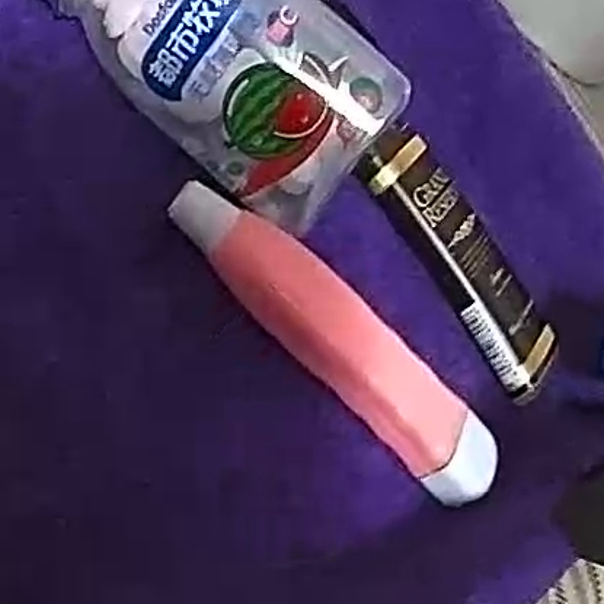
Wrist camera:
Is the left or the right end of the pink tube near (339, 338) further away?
Right.
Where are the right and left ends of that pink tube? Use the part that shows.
(483, 494) and (180, 191)
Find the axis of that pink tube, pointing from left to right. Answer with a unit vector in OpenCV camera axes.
x=0.73, y=0.64, z=0.23
